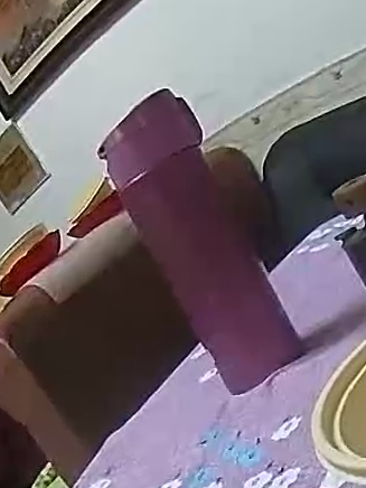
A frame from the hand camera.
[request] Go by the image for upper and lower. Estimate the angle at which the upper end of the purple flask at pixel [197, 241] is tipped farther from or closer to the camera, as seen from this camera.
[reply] 0°
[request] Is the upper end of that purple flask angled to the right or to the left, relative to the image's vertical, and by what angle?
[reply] To the left by 27°
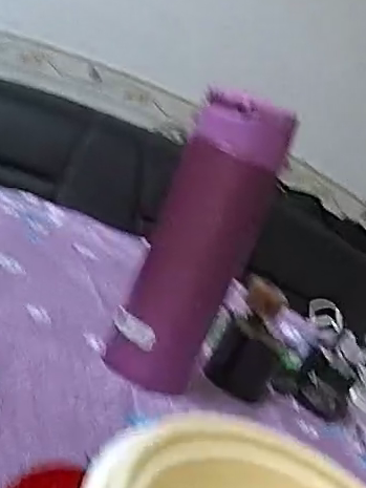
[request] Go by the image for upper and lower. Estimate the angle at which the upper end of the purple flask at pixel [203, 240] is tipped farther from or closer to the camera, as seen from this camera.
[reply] Closer to the camera by 2°
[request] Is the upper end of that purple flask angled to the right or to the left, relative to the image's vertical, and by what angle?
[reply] To the right by 22°
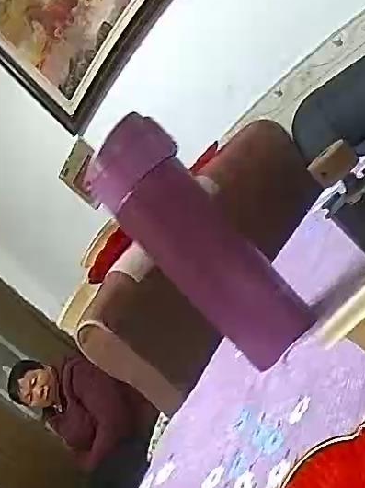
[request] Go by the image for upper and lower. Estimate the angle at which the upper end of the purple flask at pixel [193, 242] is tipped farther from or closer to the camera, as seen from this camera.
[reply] Farther from the camera by 1°
